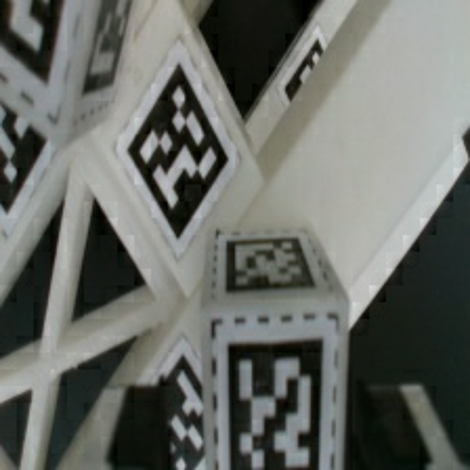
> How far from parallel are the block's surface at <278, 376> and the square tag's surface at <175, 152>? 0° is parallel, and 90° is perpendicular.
1 degree
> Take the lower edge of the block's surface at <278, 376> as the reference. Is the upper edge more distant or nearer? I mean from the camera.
nearer
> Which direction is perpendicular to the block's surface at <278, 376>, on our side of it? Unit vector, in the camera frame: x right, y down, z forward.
[0.04, 0.28, -0.96]
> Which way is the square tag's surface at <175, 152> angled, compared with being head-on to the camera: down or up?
down
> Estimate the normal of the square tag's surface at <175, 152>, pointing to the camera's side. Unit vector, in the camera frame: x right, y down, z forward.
[0.06, 0.29, -0.95]
